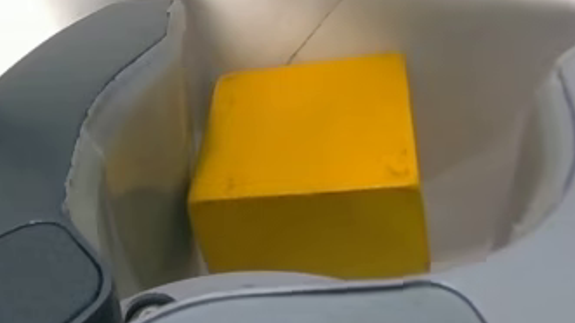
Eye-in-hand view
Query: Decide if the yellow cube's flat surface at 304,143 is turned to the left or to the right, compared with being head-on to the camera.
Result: left
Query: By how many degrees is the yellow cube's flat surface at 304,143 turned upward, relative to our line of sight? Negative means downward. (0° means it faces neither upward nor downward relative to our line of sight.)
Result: 50
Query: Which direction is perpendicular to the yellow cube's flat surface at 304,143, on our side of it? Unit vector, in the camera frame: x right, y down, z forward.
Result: x=-0.17, y=-0.74, z=-0.65
